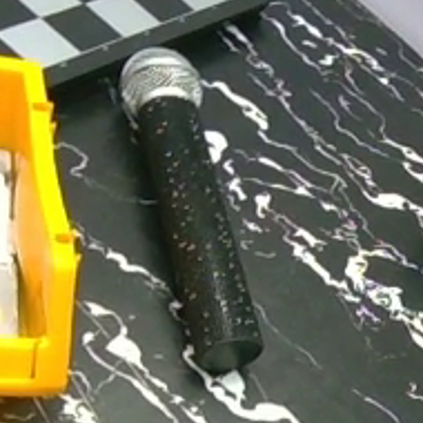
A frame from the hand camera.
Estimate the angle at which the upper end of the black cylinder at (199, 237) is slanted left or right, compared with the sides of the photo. Left by 15°
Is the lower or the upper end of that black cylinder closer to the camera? Lower
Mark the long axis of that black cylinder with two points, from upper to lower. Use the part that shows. (162, 97) and (235, 369)
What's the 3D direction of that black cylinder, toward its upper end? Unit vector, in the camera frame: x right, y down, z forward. (-0.20, -0.79, 0.58)
